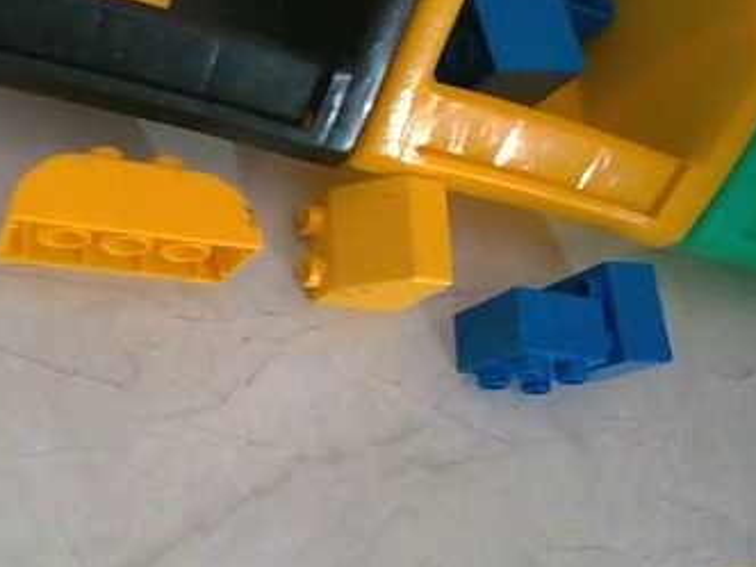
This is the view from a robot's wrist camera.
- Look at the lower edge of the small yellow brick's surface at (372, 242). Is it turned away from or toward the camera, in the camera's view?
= toward
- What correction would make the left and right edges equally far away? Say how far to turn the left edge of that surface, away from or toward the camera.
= turn it toward the camera by 17 degrees
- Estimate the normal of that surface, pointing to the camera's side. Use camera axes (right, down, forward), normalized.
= (-0.27, -0.27, -0.92)
